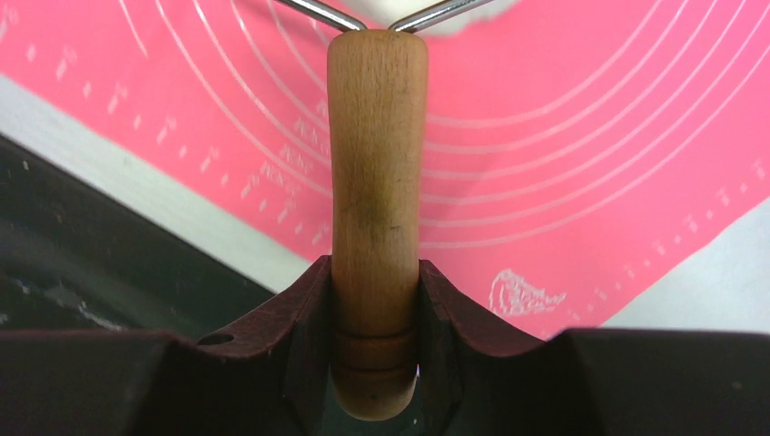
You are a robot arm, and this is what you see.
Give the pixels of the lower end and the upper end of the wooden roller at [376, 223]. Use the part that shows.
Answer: [372, 420] and [380, 30]
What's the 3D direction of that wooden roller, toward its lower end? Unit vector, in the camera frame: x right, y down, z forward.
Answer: [-0.03, 0.97, 0.24]
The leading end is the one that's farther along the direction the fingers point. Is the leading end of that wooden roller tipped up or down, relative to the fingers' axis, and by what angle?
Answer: 54 deg up
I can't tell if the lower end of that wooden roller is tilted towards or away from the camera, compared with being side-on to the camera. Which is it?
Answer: away from the camera
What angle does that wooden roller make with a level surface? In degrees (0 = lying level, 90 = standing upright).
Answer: 14 deg
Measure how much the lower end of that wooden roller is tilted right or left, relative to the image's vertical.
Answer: 1 deg left
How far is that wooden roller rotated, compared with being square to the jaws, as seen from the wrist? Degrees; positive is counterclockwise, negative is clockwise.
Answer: -1
